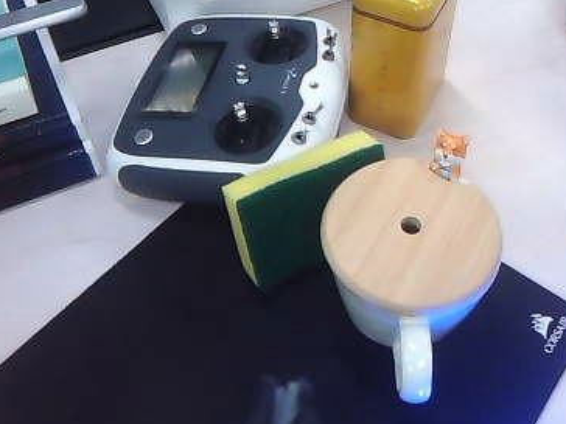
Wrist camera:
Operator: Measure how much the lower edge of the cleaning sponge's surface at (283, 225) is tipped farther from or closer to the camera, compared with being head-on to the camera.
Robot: 34° farther
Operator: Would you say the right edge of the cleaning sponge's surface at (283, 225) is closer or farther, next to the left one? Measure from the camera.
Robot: farther
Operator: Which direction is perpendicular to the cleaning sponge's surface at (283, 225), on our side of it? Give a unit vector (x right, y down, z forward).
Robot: x=0.38, y=0.50, z=-0.78
